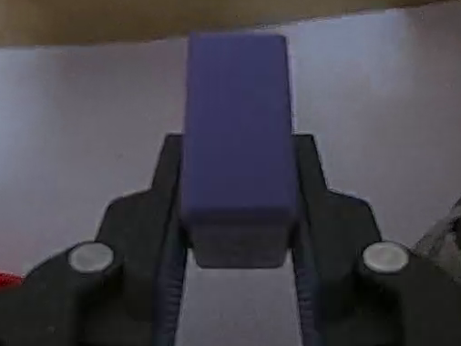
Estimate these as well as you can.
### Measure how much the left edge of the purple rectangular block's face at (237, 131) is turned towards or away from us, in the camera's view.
0 deg

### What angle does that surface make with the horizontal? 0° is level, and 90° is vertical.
14 deg

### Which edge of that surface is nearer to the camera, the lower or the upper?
the lower edge

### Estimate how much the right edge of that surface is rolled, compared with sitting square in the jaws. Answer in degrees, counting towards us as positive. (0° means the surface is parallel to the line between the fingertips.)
1

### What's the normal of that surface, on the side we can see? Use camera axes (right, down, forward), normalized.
(-0.01, -0.39, -0.92)

